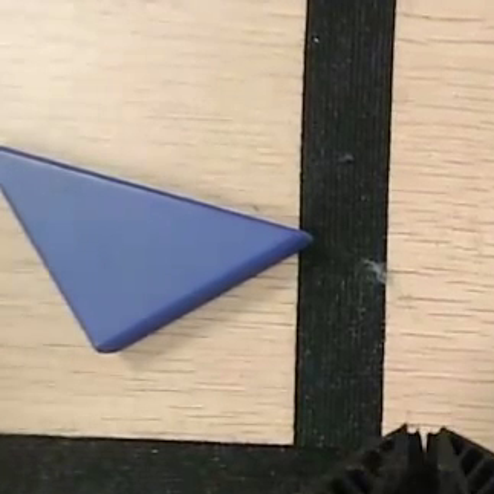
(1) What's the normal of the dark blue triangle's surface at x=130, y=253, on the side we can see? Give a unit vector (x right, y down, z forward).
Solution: x=-0.26, y=-0.13, z=-0.96
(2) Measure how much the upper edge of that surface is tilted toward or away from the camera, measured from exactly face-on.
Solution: 7 degrees away
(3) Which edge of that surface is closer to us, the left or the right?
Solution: right
